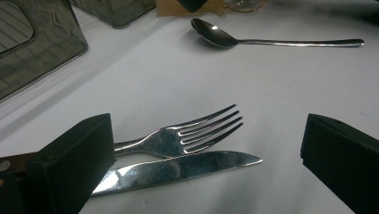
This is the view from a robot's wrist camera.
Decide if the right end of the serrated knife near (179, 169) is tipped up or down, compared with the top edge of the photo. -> Up.
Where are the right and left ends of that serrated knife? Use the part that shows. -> (259, 153) and (92, 185)
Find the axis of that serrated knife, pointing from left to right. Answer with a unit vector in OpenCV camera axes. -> x=0.98, y=-0.13, z=0.18
